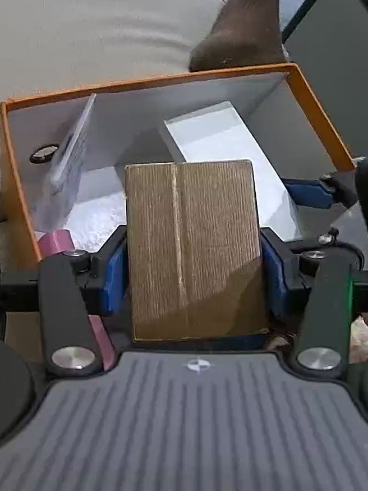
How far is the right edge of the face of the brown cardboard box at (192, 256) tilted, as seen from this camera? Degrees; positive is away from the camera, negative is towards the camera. 1
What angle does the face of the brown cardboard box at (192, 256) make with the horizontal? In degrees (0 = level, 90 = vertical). 24 degrees.
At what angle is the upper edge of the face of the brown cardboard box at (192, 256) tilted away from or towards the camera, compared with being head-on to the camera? Towards by 1 degree.
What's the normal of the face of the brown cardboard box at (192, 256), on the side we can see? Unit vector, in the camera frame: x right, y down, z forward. (0.00, 0.00, -1.00)
